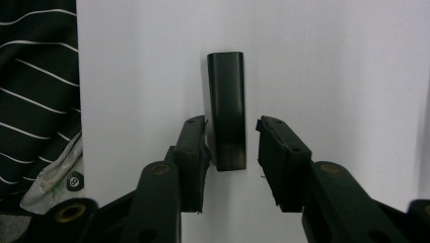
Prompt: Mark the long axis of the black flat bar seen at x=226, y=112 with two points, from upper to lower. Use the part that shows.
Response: x=225, y=52 and x=226, y=170

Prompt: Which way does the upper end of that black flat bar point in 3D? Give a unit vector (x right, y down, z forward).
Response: [-0.02, -0.99, -0.11]

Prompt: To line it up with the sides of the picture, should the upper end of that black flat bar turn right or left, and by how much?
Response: Turn it right by 1°.

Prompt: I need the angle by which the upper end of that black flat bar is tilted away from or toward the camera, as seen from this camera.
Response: Toward by 4°.

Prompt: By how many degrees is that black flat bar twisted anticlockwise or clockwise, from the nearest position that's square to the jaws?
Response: Anticlockwise by 1°.

